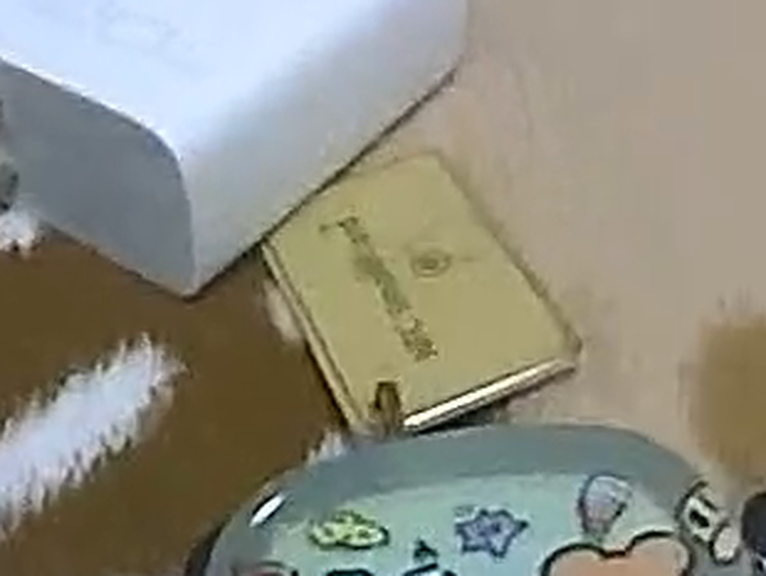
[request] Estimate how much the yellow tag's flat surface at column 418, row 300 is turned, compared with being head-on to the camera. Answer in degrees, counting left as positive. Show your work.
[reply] Normal (right, down, forward): [-0.11, -0.74, -0.67]
Result: 8
